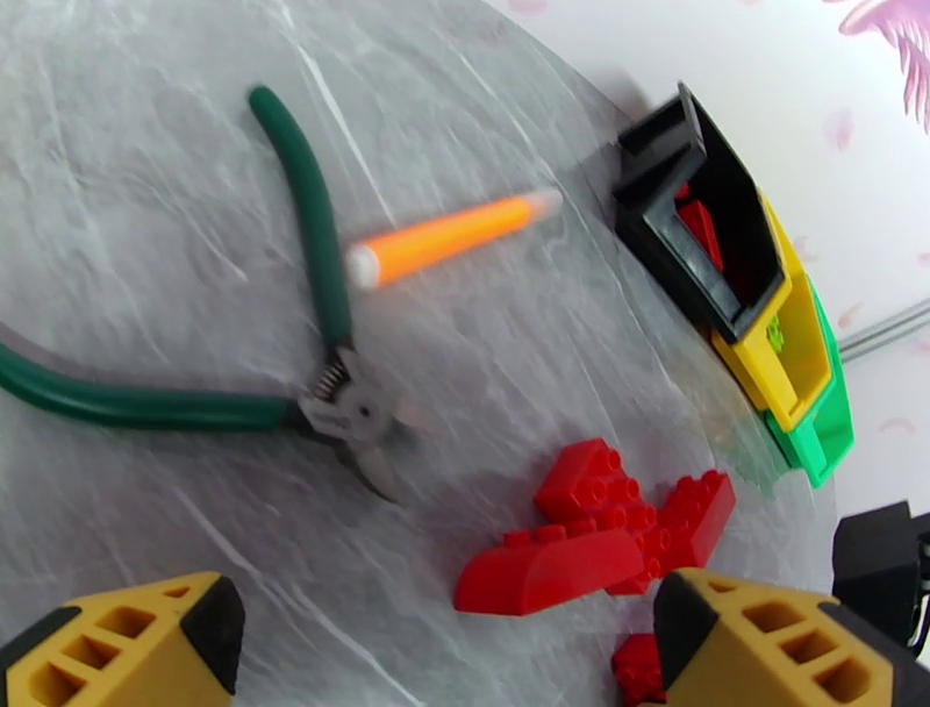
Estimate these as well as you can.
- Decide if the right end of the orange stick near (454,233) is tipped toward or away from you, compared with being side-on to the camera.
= away
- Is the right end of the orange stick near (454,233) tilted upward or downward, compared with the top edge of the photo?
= up
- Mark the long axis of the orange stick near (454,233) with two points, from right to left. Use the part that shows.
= (562,196) and (347,276)
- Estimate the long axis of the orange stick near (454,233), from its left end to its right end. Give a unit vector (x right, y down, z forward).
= x=0.60, y=-0.41, z=0.69
